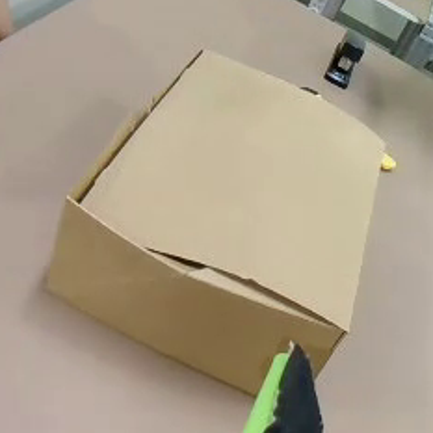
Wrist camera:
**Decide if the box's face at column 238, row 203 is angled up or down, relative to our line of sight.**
up

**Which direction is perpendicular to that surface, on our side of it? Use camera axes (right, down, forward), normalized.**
x=0.28, y=-0.73, z=-0.62

